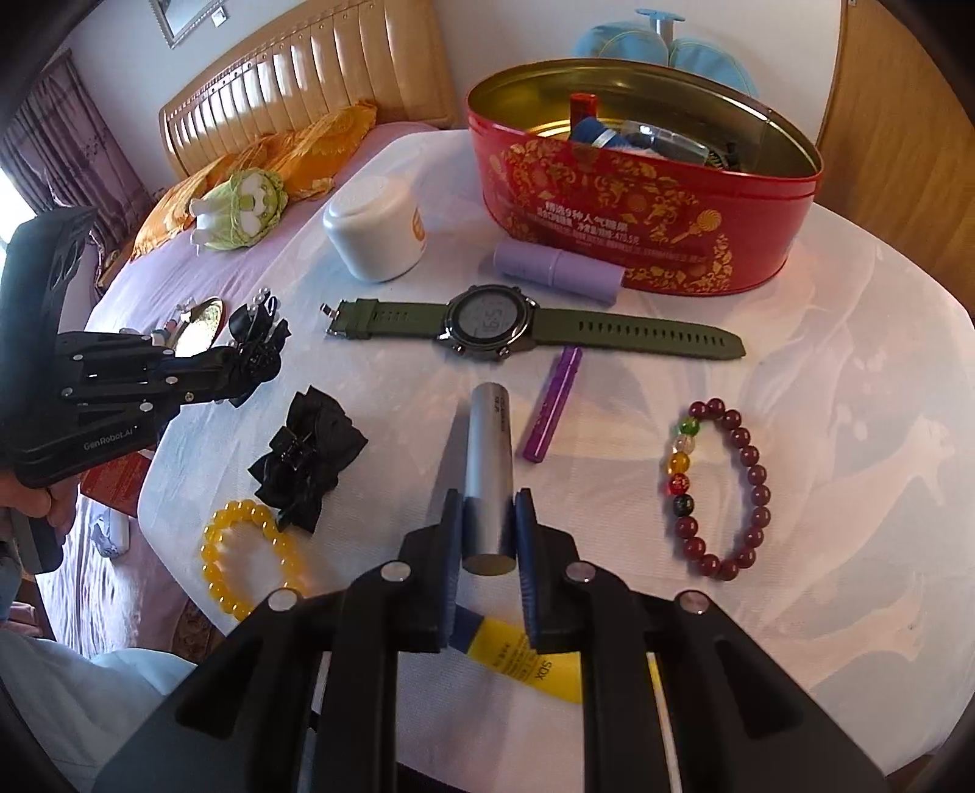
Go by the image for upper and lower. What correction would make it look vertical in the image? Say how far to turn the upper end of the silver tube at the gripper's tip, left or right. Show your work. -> Ends: upper (491, 382); lower (486, 575)
Result: turn it left by 2 degrees
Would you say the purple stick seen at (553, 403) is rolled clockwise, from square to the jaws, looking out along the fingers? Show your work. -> Ends: upper (575, 345); lower (531, 461)
Axis, lower to upper (right, down, forward): [0.39, -0.84, 0.38]
Fingers: [0.01, -0.23, 0.97]
Result: yes
